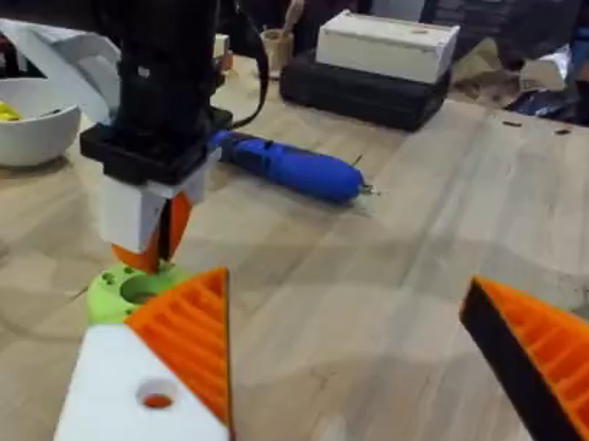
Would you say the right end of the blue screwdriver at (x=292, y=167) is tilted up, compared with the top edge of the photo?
No.
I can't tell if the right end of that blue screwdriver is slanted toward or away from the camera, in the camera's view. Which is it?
Toward.
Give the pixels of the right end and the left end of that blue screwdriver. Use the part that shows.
(x=373, y=194) and (x=212, y=140)
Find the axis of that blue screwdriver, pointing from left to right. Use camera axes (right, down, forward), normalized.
[0.84, 0.34, -0.42]
